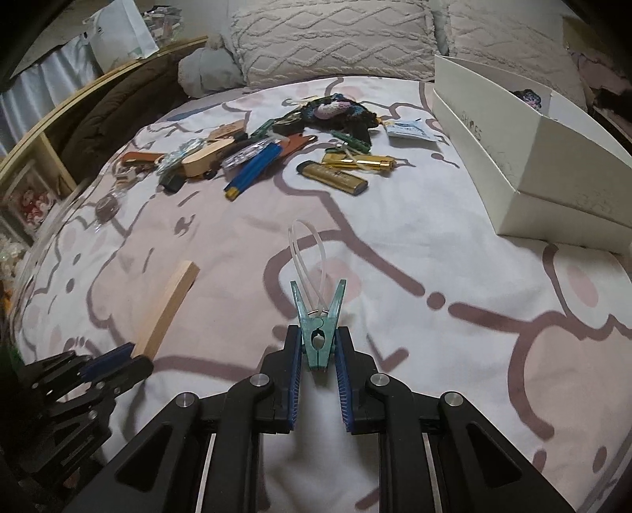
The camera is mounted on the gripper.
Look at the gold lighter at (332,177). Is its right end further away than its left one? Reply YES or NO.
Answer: NO
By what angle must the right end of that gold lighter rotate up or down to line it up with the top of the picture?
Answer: turn it up by 21 degrees
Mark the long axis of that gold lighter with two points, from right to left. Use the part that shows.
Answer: (365,191) and (297,164)
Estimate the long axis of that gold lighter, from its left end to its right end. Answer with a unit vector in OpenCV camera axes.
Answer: (0.71, 0.48, -0.51)
